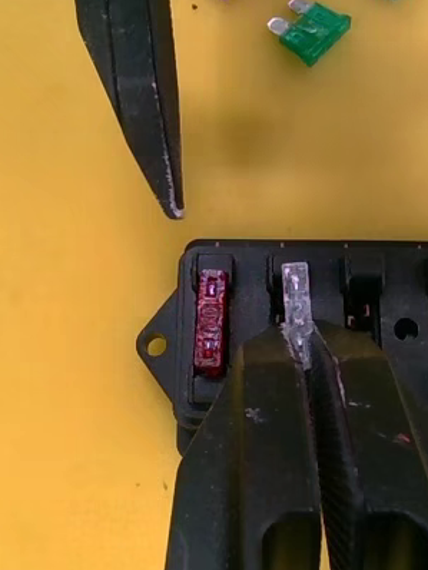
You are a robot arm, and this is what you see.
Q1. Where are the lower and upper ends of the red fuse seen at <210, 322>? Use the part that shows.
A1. <207, 375> and <213, 269>

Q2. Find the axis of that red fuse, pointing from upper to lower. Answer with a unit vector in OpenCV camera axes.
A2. x=-0.06, y=0.95, z=-0.29

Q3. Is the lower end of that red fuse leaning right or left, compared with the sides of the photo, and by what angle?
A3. Left by 3 degrees

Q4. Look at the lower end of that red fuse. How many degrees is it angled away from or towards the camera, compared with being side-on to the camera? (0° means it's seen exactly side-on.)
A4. Towards the camera by 13 degrees

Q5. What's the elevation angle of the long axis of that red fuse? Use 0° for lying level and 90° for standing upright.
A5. 1 degree

